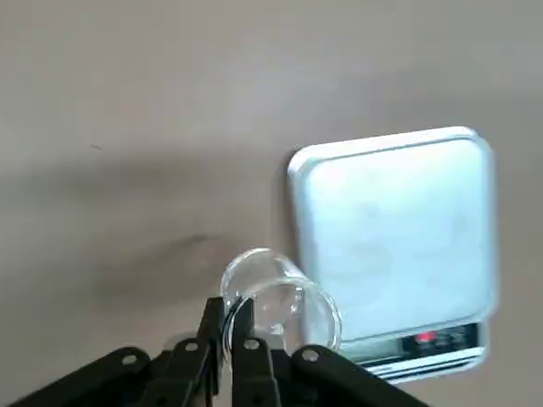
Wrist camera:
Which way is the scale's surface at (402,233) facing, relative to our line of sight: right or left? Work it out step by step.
Normal (right, down, forward): x=0.13, y=0.21, z=-0.97
Result: Right
